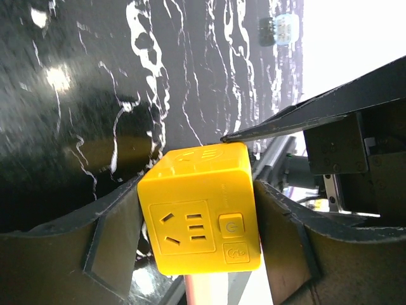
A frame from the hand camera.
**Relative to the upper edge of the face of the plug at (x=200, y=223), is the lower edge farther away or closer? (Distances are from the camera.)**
farther away

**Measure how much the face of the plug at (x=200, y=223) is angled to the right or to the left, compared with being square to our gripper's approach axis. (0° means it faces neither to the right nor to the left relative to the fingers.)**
to the left by 8 degrees

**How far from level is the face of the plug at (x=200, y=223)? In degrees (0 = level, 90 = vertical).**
66 degrees

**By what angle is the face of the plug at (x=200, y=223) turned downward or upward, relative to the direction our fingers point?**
upward by 36 degrees

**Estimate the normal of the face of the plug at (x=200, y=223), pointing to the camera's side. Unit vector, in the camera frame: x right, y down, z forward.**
(-0.11, 0.22, -0.97)

